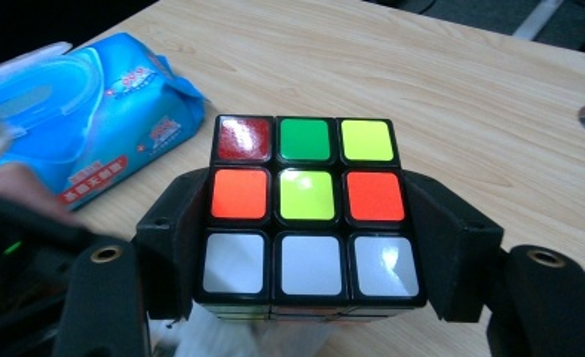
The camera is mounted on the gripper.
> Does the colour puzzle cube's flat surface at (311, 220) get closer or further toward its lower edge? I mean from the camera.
closer
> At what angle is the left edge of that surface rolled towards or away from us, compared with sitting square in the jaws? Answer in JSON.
{"direction": "none", "degrees": 0}
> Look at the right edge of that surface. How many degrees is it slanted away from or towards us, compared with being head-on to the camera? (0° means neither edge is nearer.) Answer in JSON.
{"direction": "away", "degrees": 7}
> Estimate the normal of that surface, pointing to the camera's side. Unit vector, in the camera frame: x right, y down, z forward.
[0.07, -0.48, -0.87]
